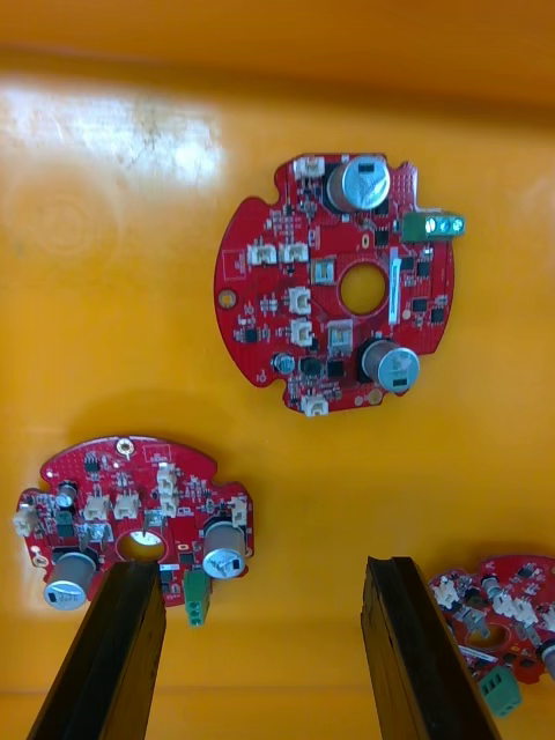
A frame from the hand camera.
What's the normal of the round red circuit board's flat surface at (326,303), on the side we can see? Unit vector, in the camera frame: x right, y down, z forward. [0.25, 0.26, -0.93]
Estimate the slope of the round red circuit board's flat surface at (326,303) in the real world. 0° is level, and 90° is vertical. 9 deg.
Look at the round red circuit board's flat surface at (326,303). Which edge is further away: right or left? Right.
